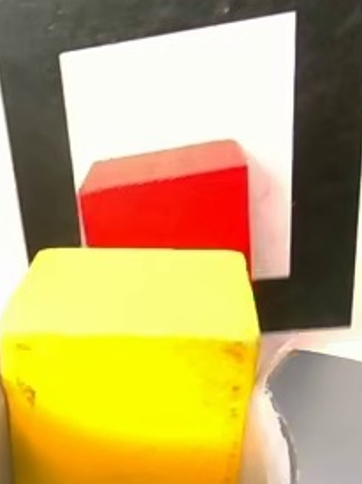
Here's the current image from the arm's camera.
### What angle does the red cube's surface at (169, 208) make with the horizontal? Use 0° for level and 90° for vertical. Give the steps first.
Normal (right, down, forward): (-0.04, 0.25, -0.97)
Up: (0.02, 0.27, -0.96)
Result: 4°

